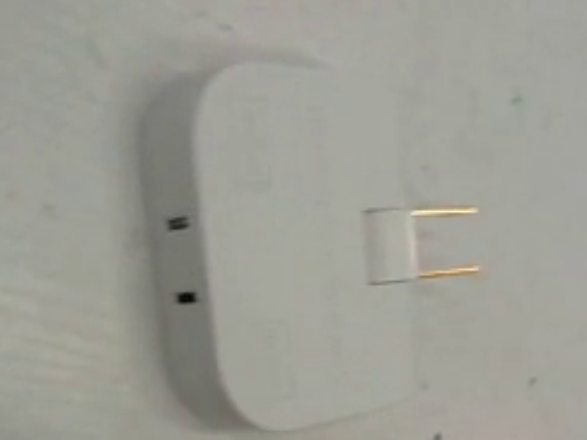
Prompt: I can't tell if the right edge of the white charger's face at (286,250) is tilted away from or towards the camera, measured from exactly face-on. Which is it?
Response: Away.

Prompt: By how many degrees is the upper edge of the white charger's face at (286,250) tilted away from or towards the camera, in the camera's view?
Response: 6 deg away.

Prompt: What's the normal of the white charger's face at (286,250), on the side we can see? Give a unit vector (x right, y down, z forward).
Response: [0.66, -0.10, -0.74]

